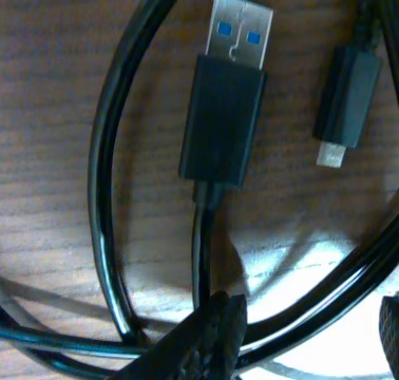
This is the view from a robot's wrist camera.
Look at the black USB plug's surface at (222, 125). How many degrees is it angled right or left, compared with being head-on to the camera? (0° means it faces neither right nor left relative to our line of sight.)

left by 7 degrees

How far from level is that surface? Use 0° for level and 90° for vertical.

4 degrees

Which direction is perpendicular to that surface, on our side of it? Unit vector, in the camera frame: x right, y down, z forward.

x=-0.17, y=0.31, z=-0.94

